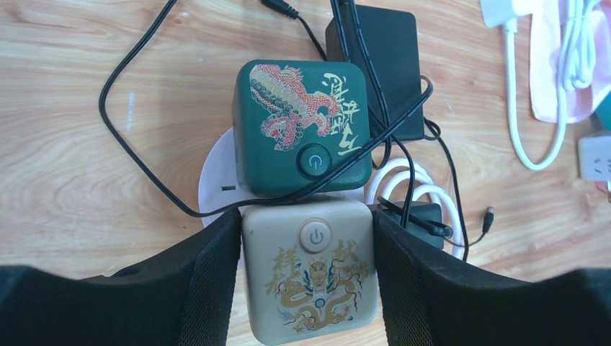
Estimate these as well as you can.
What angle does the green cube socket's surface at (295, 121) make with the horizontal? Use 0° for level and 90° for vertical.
12°
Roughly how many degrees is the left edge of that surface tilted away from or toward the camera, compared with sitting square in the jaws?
16° toward the camera
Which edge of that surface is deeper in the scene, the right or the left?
the right edge
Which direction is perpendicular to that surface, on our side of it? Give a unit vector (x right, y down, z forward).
(0.25, -0.05, -0.97)
